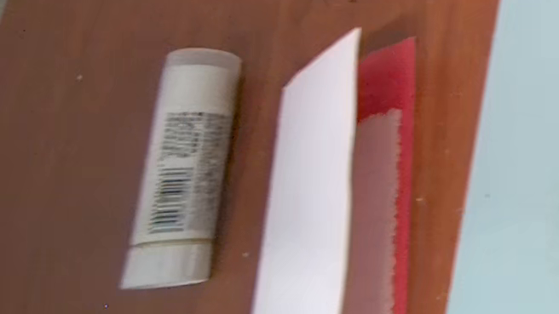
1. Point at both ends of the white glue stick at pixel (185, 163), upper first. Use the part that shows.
(205, 48) and (162, 287)
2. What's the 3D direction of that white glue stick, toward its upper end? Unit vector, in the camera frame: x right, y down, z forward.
(0.06, -0.98, 0.18)
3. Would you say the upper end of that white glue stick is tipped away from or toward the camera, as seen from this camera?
Away
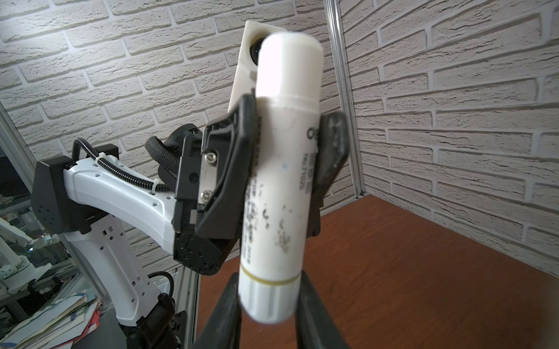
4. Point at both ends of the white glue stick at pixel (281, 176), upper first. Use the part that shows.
(293, 32) and (268, 324)
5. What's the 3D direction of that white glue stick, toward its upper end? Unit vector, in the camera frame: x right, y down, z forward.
(0.09, -0.99, -0.15)
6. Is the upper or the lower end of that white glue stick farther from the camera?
Lower
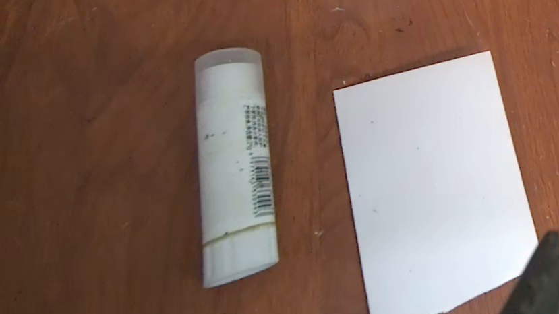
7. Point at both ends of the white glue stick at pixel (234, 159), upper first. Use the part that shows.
(230, 48) and (240, 278)
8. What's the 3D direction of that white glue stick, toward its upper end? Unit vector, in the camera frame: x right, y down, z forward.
(-0.15, -0.96, 0.24)
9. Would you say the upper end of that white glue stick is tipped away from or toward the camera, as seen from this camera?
Away
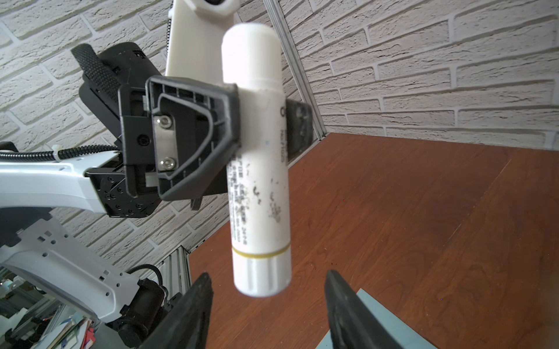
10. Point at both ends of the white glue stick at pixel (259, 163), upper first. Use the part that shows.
(256, 23) and (261, 297)
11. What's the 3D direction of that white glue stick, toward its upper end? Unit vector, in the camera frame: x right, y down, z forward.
(0.00, -0.98, -0.21)
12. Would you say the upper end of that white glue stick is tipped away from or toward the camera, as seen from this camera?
Toward
